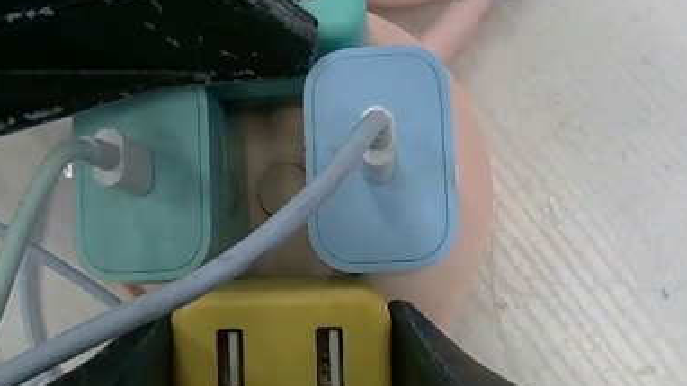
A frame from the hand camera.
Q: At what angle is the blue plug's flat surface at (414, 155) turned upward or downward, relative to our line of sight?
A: 9 deg upward
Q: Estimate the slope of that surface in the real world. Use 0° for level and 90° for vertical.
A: 5 deg
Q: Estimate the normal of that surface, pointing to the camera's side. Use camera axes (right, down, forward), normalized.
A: (-0.01, -0.11, -0.99)
